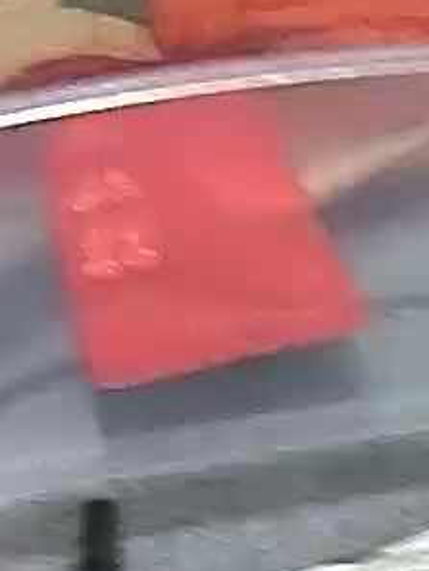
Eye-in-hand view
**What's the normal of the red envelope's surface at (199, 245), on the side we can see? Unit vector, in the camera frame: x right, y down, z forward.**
[0.13, 0.51, -0.85]

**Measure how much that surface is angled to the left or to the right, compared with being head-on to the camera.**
7° to the right

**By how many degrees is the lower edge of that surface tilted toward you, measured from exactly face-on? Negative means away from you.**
-29

